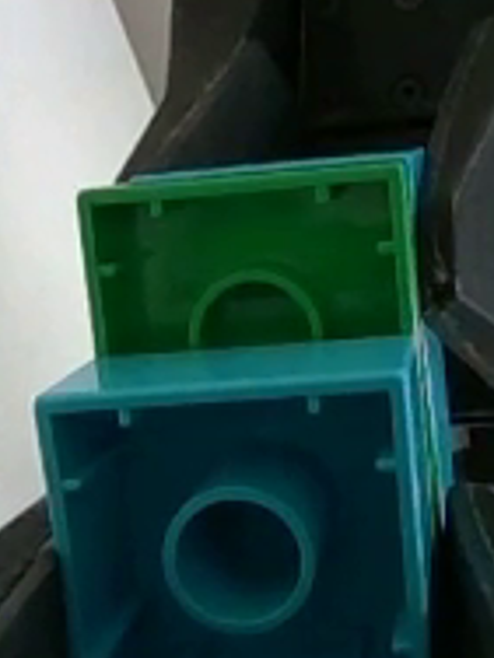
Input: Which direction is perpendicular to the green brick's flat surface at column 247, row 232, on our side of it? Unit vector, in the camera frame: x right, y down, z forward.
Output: (-0.15, 0.23, -0.96)
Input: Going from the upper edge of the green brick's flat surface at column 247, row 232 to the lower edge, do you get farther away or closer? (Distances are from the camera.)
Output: farther away
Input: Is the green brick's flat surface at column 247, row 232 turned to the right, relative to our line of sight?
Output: no
